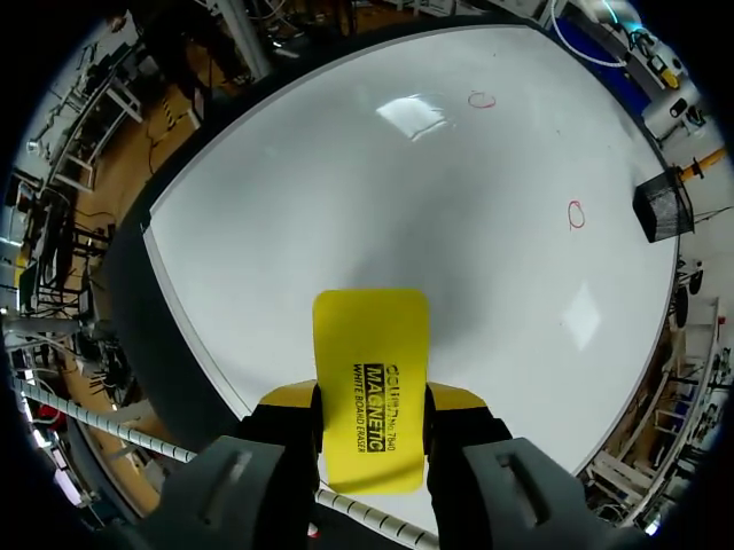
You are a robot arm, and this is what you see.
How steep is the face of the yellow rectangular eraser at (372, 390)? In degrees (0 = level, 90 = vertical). 2 deg.
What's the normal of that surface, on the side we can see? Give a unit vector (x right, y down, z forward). [-0.01, -0.14, -0.99]
